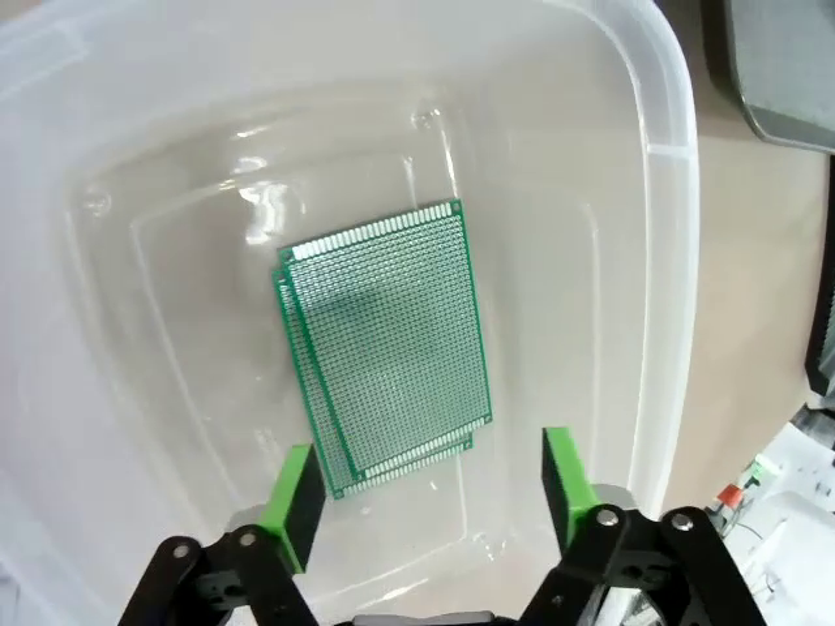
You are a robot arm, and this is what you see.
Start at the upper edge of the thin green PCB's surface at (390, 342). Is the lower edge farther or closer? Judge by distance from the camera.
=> Farther
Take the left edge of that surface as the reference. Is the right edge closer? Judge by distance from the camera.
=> Nope
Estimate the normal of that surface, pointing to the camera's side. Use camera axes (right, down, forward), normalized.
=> [0.39, 0.31, -0.87]
